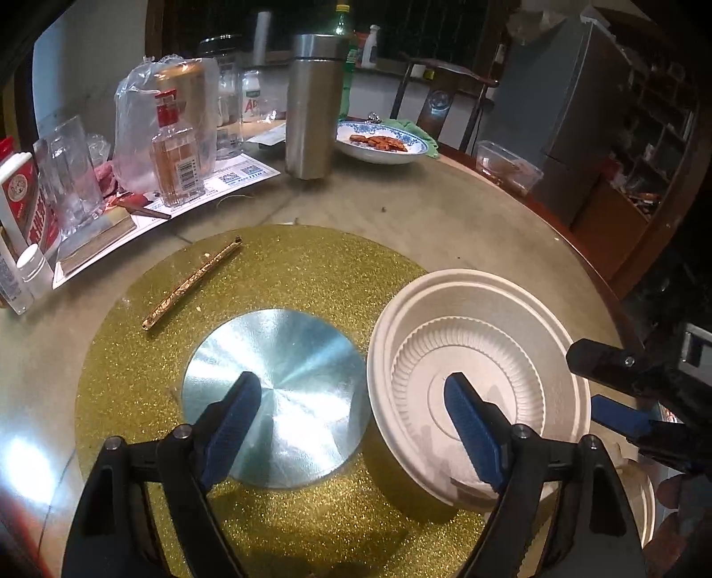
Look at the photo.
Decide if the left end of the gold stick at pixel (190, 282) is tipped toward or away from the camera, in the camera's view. toward
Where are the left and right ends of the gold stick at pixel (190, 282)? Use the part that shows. (143, 328) and (241, 239)
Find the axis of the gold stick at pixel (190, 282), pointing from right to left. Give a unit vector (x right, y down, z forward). (-0.44, 0.62, -0.65)
